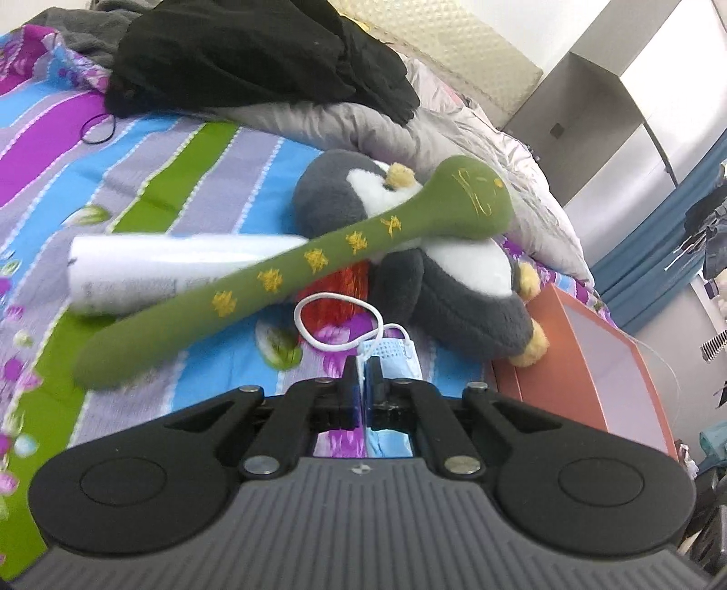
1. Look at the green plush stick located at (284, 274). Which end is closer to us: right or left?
left
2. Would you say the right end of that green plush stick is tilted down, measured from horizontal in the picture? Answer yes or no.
no
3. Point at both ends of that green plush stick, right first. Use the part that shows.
(504, 183) and (74, 377)
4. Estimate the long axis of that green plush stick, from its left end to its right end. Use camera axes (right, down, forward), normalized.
[0.78, -0.41, 0.47]
